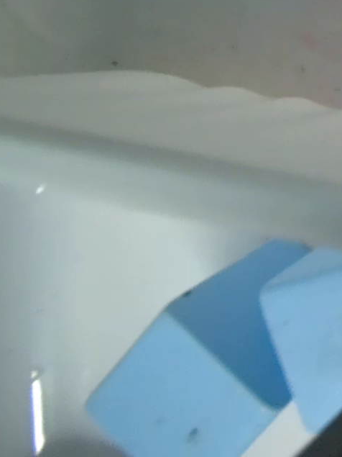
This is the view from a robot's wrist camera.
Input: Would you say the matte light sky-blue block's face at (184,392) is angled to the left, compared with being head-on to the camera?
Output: yes
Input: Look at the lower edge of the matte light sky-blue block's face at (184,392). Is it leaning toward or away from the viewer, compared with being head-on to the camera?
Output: away
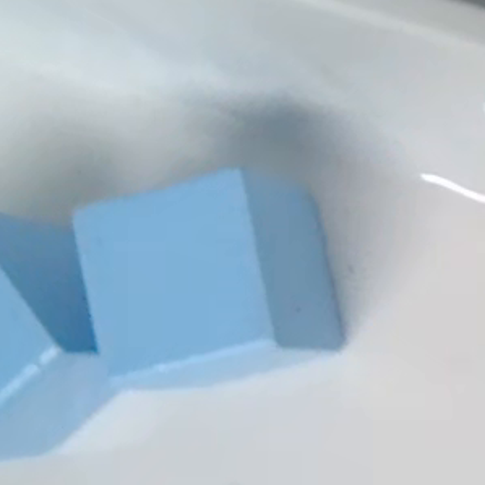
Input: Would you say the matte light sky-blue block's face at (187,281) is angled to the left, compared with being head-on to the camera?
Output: yes
